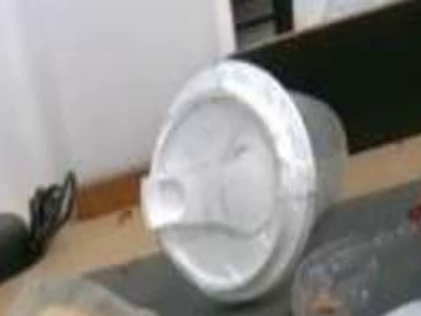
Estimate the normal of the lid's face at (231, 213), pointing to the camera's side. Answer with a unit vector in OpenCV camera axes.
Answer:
(-0.37, 0.11, -0.92)
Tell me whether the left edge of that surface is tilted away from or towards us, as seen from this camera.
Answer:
Away from us.
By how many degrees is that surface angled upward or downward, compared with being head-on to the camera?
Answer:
Downward by 10°.
